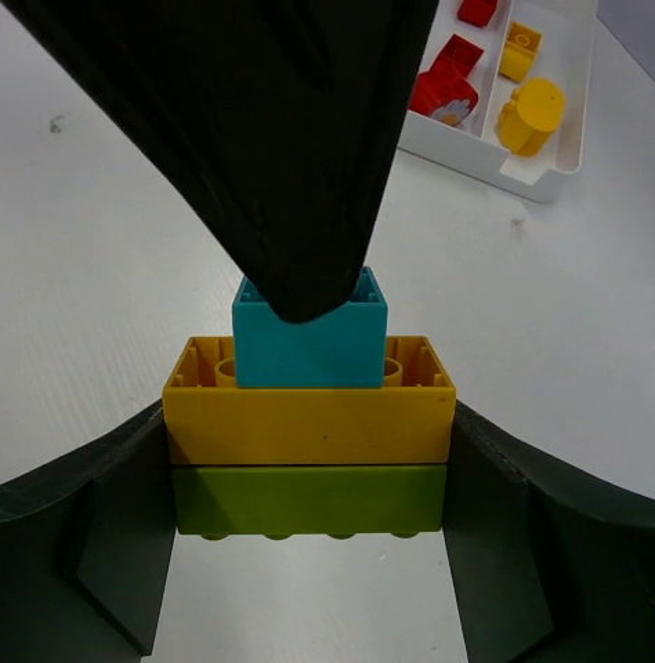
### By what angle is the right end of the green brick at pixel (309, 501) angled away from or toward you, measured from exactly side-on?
Away by 2°.

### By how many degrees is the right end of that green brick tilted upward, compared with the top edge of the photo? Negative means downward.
0

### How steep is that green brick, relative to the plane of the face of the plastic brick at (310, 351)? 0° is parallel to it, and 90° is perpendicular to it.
0°.

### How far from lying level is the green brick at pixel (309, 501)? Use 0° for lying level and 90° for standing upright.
9°.

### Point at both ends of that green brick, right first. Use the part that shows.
(448, 500) and (171, 500)

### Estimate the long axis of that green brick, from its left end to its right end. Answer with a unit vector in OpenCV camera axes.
(1.00, 0.01, 0.06)

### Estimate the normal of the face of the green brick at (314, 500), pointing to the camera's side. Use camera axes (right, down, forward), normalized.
(0.05, 0.39, -0.92)

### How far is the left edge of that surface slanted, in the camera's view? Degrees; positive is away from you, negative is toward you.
-2

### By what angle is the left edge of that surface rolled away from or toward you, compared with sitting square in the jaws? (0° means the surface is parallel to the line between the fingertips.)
Toward by 2°.

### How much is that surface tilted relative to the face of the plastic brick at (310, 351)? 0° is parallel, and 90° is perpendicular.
1°.

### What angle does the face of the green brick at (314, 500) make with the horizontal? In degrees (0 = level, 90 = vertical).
48°.

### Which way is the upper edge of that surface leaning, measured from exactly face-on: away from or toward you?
Toward.

